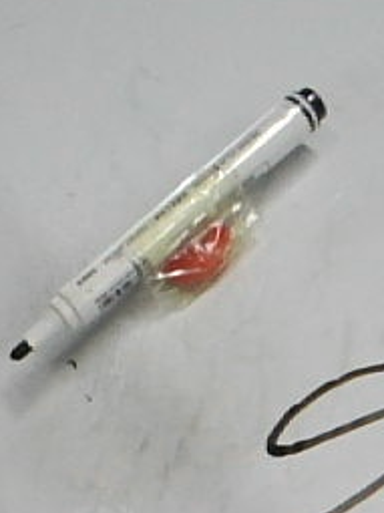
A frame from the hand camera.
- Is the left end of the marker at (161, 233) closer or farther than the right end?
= Closer
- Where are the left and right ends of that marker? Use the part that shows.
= (13, 359) and (319, 96)
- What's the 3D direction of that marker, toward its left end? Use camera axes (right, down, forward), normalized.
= x=-0.73, y=0.62, z=-0.30
